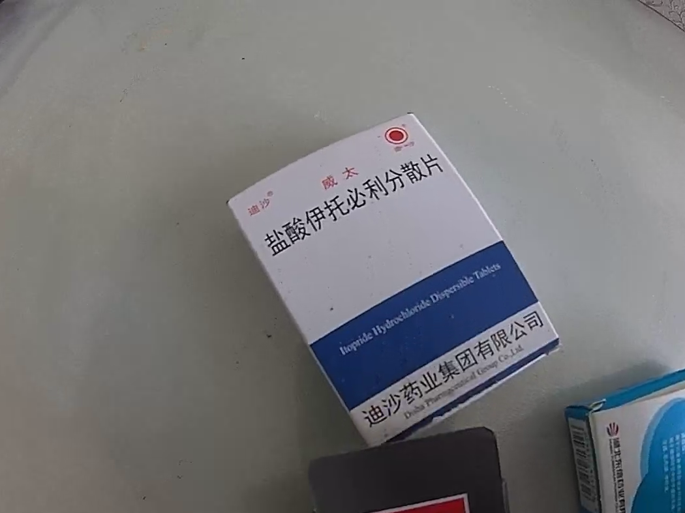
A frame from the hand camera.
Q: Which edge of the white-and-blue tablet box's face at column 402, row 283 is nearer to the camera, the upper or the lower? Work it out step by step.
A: Normal (right, down, forward): (-0.05, -0.31, -0.95)
Result: lower
